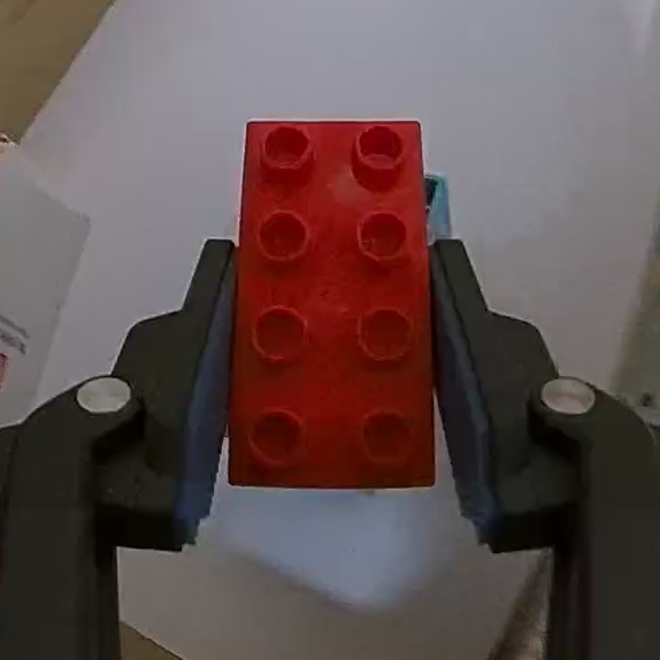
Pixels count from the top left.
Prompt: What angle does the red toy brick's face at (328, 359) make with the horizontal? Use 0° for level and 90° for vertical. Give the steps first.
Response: Normal (right, down, forward): (-0.08, -0.16, -0.98)
Up: (-0.23, -0.30, -0.93)
Result: 12 degrees

